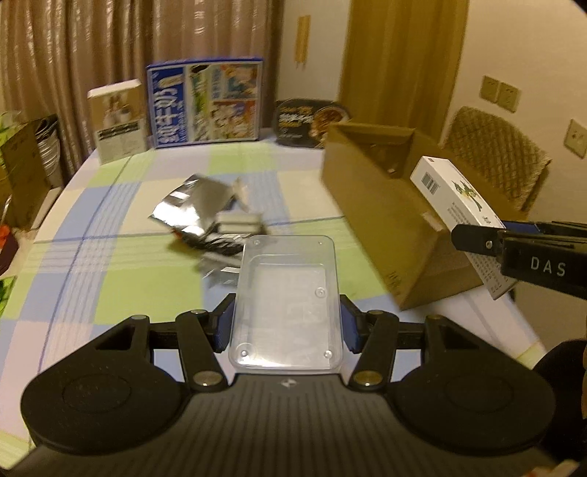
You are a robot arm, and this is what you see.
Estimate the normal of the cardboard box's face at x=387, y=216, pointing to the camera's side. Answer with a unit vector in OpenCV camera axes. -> (-0.97, 0.12, -0.22)
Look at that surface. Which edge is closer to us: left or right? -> The right edge
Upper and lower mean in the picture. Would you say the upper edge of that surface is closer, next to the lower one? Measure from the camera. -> Yes
